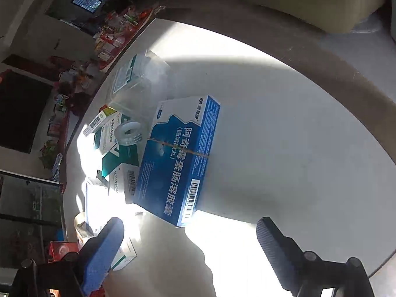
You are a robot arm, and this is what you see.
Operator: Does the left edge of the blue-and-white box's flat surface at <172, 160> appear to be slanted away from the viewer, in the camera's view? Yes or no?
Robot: Yes
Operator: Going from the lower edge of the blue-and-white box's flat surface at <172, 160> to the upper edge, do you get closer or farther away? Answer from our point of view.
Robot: Farther away
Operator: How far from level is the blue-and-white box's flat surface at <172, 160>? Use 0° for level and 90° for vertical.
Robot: 3 deg
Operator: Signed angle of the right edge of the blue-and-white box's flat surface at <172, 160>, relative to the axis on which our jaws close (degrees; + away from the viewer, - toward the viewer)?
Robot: -35
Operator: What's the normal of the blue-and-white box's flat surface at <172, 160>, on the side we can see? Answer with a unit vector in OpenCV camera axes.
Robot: [-0.54, -0.27, -0.80]
